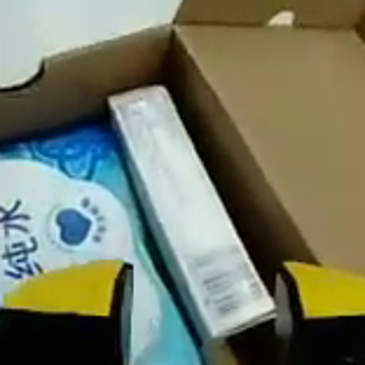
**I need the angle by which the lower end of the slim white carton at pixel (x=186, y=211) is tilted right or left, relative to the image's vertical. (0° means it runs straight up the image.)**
24° right

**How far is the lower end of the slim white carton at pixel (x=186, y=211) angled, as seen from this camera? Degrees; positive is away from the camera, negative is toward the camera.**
-19

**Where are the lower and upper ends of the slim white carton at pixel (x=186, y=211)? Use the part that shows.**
(x=241, y=332) and (x=134, y=87)

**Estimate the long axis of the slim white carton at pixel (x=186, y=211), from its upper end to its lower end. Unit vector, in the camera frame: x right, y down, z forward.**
(0.37, 0.86, -0.36)

